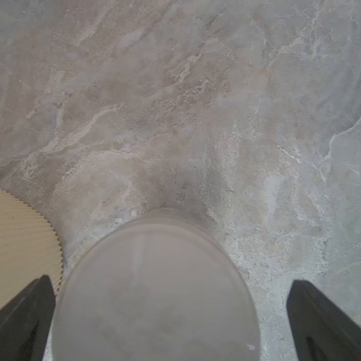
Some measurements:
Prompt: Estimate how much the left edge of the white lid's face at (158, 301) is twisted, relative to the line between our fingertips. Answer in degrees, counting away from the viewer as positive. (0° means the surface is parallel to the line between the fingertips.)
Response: 0

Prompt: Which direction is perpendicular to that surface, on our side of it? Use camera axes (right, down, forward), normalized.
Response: x=0.04, y=-0.04, z=-1.00

